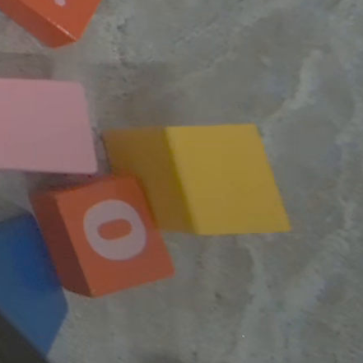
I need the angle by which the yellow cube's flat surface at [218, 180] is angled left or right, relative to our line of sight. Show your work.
Normal (right, down, forward): [0.64, -0.04, -0.76]
Result: 42° right.
